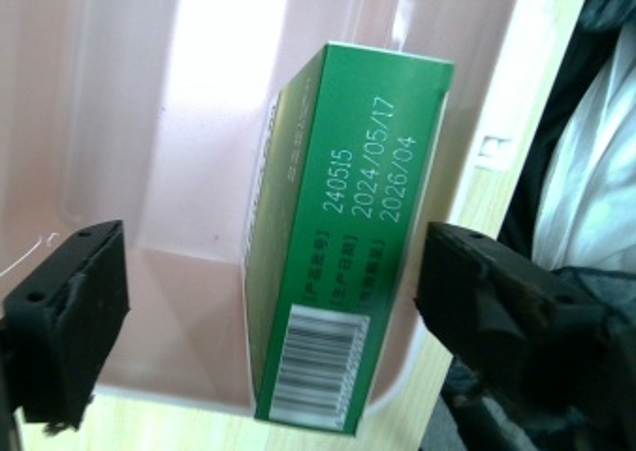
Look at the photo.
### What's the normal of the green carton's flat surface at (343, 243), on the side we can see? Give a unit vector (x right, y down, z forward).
(0.14, 0.22, -0.97)

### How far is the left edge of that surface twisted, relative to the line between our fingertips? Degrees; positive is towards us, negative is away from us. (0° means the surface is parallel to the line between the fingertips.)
-3

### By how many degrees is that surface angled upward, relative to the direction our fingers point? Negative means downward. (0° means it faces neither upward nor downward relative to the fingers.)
5

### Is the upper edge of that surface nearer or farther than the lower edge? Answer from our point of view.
nearer

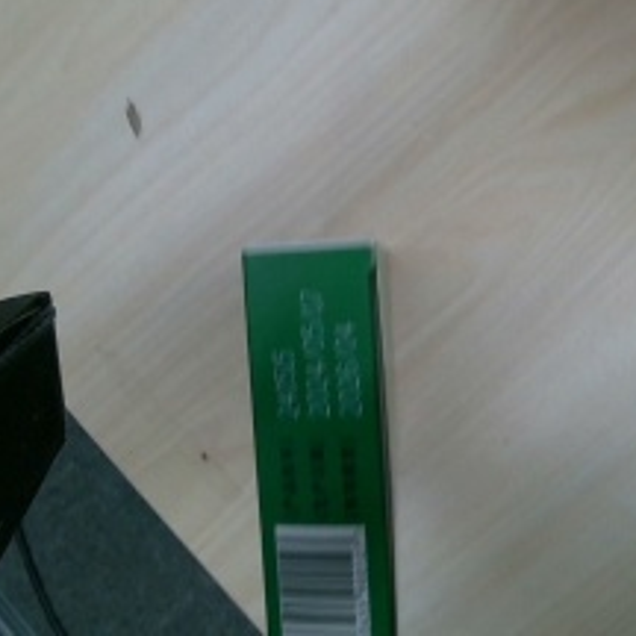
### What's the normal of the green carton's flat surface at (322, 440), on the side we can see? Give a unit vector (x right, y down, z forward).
(-0.12, 0.11, -0.99)

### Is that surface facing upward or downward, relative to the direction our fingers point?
upward

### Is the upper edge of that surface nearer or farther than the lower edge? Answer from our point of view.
nearer

